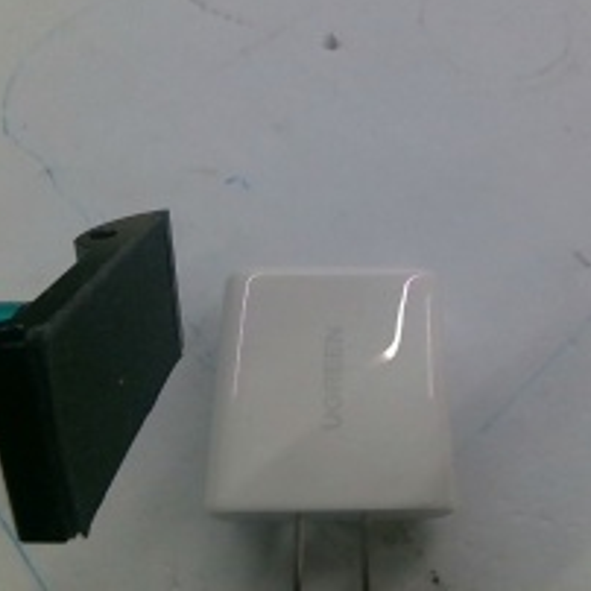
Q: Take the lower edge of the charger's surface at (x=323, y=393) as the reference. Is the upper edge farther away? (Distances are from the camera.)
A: yes
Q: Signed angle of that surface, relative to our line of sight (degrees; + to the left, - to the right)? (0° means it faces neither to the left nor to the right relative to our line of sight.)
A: 2
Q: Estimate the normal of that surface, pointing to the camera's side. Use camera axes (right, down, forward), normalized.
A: [-0.08, -0.39, -0.92]
